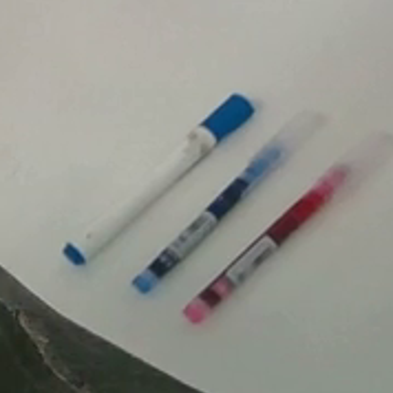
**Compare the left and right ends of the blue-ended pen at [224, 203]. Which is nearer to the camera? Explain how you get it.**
Ends: right [316, 112]; left [138, 288]
Axis, left to right (right, down, forward): [0.62, -0.66, 0.43]
Result: Left.

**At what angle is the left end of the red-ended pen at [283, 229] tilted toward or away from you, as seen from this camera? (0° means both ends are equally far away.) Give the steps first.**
Ends: left [188, 319]; right [386, 132]
Axis, right to left (right, down, forward): [-0.65, 0.65, -0.40]
Result: Toward by 26 deg.

